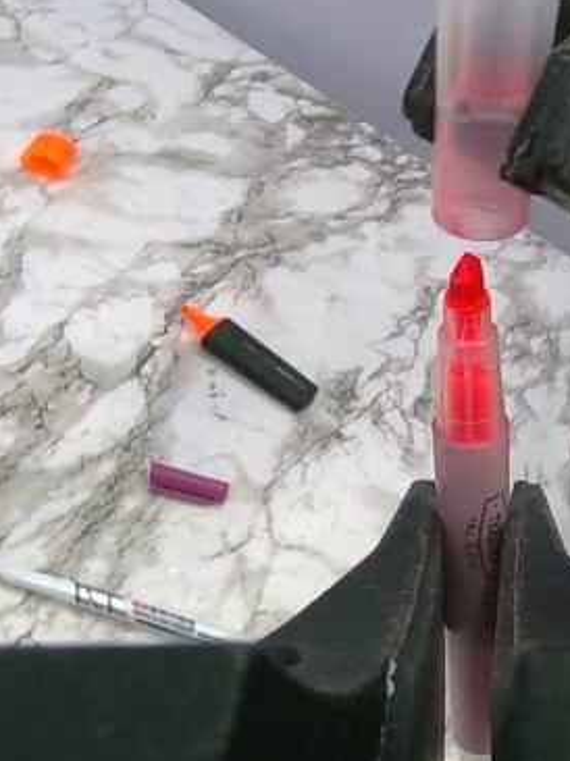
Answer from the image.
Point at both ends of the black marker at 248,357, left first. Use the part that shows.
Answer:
182,308 and 310,403
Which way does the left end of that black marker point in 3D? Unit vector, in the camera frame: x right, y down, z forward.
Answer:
(-0.77, -0.59, 0.23)
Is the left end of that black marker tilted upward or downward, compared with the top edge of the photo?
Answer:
up
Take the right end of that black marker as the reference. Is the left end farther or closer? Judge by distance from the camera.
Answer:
farther
